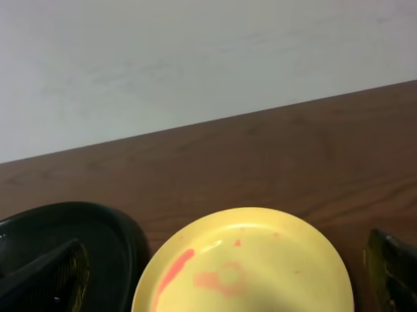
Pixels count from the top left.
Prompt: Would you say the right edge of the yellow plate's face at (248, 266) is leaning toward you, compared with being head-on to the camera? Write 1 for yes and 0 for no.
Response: 1

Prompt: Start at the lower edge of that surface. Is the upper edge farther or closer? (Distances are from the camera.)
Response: Farther

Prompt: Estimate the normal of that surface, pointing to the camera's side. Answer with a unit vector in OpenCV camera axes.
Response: [-0.26, -0.80, -0.54]

